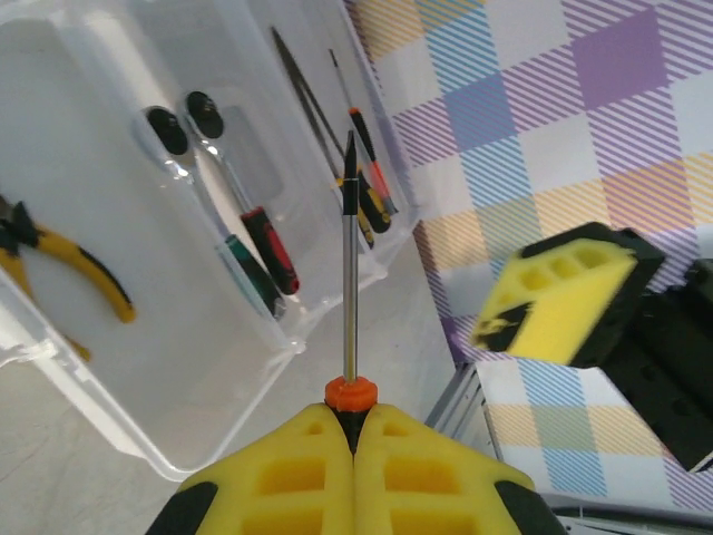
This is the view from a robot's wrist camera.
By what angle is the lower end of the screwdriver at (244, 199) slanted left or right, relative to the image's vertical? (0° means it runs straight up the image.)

right by 28°

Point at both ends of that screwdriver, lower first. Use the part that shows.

(295, 292) and (187, 94)

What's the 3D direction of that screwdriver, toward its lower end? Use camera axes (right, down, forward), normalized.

[0.42, 0.86, 0.30]

